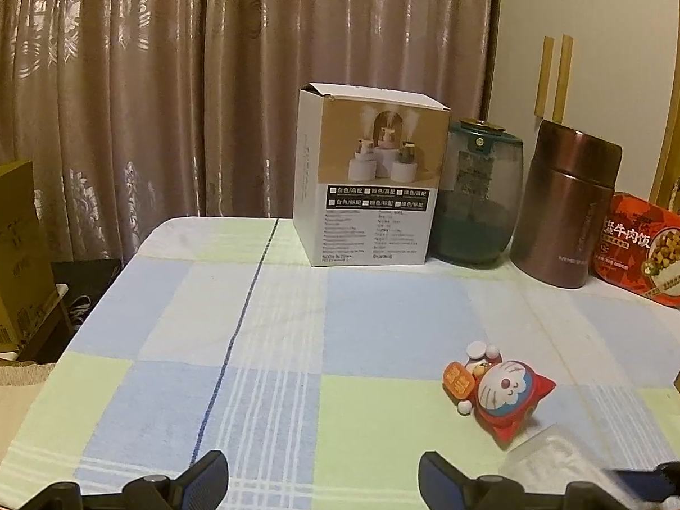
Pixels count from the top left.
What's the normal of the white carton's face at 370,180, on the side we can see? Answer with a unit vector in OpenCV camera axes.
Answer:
(0.23, 0.43, -0.87)
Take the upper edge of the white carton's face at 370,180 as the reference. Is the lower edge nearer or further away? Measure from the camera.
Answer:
further away
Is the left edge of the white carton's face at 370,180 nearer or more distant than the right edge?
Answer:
nearer
